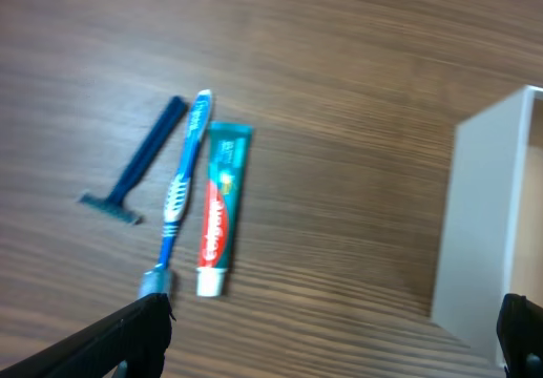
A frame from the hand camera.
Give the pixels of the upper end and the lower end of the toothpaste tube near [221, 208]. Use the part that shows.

[233, 123] and [209, 296]

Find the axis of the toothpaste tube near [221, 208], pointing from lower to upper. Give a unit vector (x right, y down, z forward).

(0.11, -0.98, 0.18)

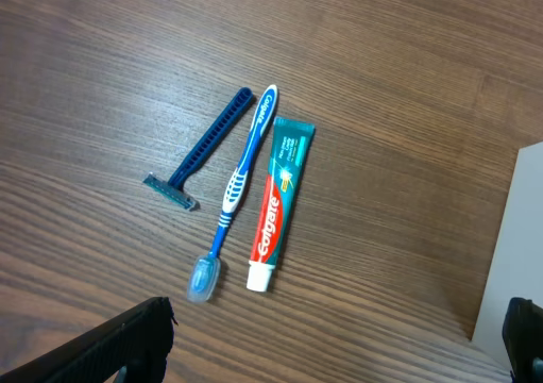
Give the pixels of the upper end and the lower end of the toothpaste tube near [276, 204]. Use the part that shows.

[295, 120] and [257, 291]

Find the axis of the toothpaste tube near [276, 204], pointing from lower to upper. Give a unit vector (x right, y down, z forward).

(0.22, -0.96, 0.16)

